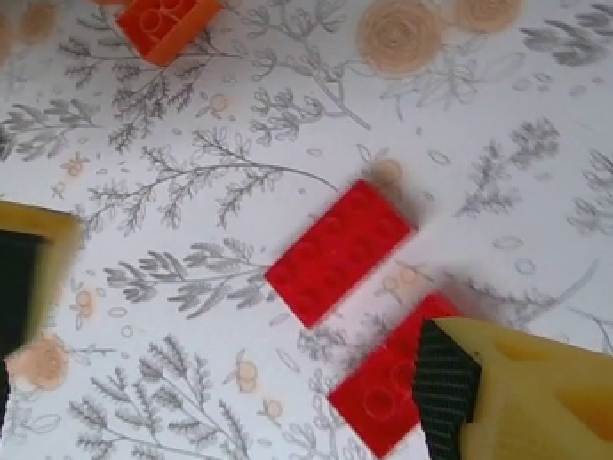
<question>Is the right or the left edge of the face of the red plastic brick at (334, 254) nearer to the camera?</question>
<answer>the right edge</answer>
